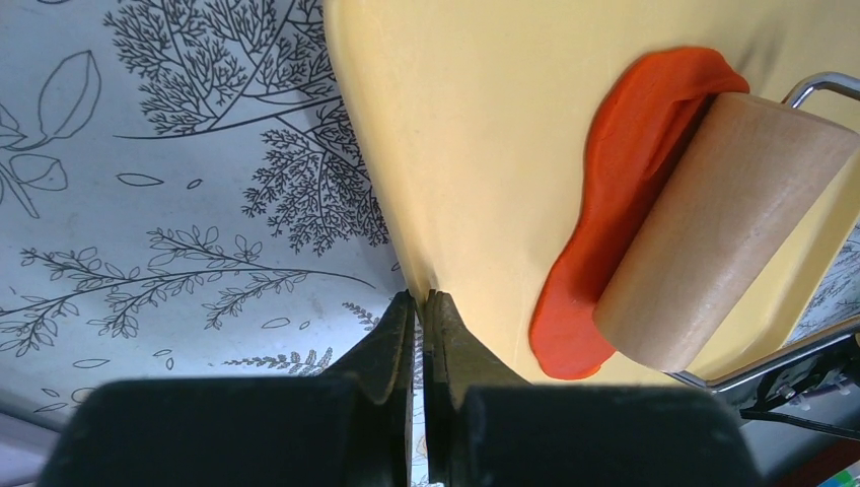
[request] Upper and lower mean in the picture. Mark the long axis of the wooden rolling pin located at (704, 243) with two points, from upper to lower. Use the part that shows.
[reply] (793, 107) and (630, 358)
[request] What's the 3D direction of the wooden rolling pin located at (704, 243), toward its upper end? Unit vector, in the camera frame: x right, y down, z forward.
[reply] x=0.27, y=-0.85, z=-0.45
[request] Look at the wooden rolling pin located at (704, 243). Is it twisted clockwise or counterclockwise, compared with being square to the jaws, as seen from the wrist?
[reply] clockwise
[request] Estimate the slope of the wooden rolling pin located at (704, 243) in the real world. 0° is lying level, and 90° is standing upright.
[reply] 3°
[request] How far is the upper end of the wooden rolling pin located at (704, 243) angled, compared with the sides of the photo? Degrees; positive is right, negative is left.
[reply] 33
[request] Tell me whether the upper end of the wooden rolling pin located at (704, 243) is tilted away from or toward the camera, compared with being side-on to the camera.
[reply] toward
